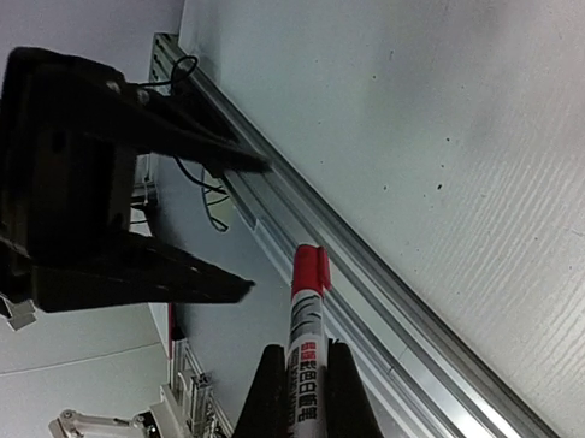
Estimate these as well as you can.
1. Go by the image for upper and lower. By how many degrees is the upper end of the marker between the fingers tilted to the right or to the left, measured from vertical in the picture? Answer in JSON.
{"direction": "right", "degrees": 1}
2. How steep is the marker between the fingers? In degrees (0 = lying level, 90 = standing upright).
36 degrees.
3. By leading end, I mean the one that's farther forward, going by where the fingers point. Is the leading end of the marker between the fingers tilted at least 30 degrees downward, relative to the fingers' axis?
No.
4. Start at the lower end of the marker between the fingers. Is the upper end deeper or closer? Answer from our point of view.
Deeper.
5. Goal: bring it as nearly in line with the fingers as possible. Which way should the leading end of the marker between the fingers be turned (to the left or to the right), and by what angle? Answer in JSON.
{"turn": "none", "degrees": 0}
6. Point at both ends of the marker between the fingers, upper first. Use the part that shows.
(309, 245) and (304, 437)
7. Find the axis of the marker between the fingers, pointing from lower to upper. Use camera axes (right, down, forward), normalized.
[0.05, -0.27, 0.96]
